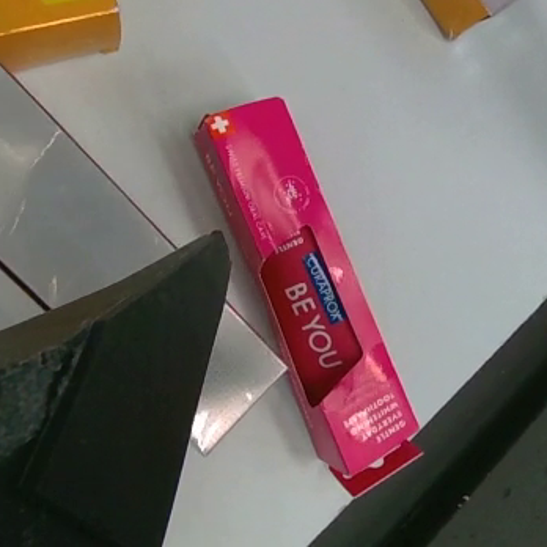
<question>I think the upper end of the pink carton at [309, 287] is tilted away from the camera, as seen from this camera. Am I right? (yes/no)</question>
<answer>no</answer>
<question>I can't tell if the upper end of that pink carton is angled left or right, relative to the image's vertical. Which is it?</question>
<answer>left</answer>
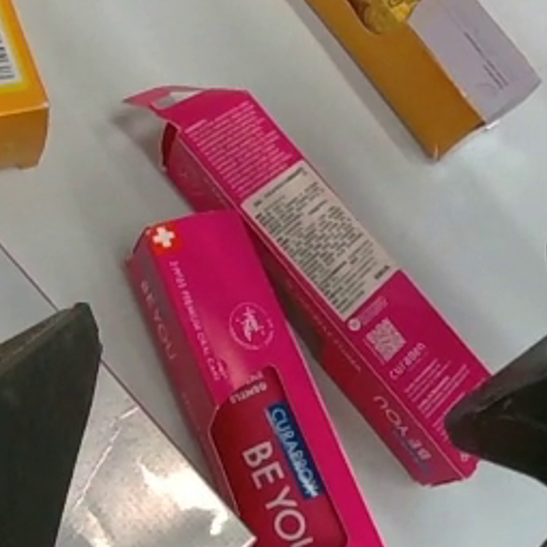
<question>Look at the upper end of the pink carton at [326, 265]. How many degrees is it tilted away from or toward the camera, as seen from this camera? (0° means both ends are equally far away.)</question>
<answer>1 degree away</answer>
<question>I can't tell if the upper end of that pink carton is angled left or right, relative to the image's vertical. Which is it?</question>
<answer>left</answer>
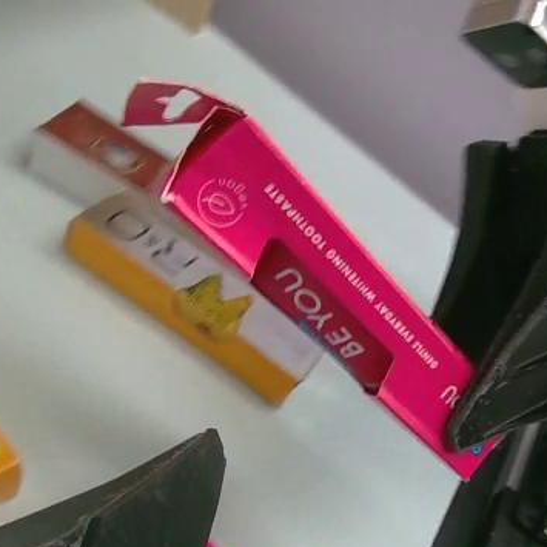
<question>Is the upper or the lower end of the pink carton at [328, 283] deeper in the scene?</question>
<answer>lower</answer>
